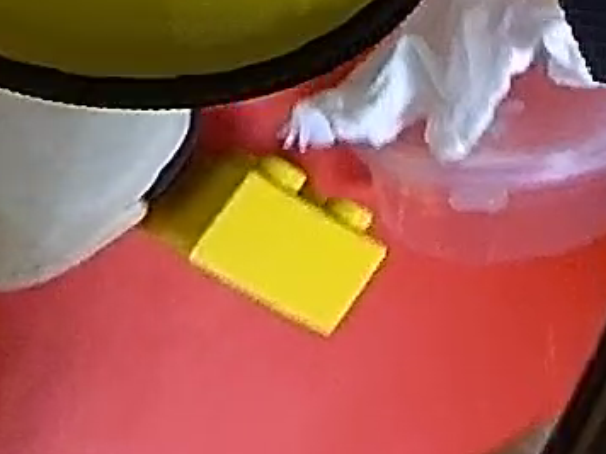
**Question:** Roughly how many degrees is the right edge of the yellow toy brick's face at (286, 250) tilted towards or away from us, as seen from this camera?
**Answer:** Away by 22°

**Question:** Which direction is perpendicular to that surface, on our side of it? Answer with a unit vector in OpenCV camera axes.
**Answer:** (0.39, 0.18, -0.90)

